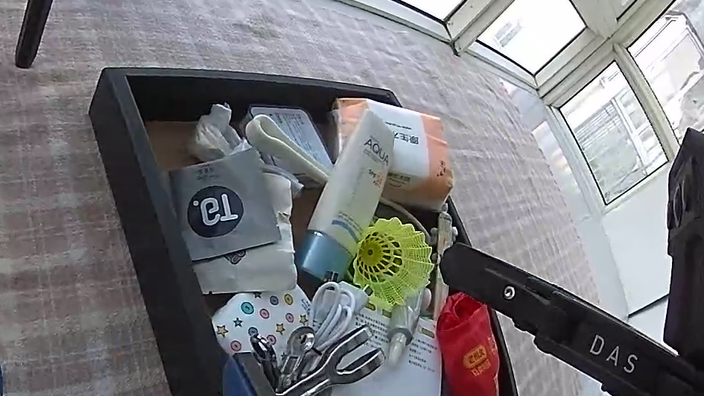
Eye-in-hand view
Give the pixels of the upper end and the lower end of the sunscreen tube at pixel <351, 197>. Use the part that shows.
<381, 115> and <315, 278>
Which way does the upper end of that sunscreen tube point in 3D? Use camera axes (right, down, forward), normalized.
[0.36, -0.84, 0.41]
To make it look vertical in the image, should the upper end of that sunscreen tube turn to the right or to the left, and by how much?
turn it left by 22°
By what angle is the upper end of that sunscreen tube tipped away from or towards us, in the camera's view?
away by 25°
